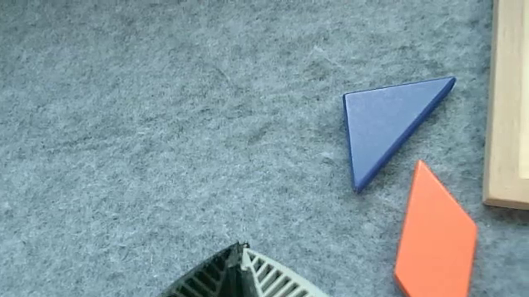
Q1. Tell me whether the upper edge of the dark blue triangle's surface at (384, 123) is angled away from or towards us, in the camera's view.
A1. away

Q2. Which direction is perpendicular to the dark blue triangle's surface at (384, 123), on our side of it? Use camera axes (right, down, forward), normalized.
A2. x=-0.22, y=-0.40, z=-0.89

